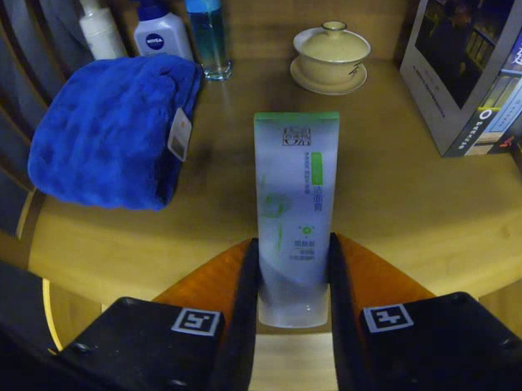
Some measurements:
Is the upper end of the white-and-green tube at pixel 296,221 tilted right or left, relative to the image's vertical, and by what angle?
2° right
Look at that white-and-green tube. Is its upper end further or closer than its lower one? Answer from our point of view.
closer
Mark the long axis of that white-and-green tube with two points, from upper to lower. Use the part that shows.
300,111 and 291,328
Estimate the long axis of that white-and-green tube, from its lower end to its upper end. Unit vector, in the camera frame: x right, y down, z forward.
[0.03, -0.99, -0.15]
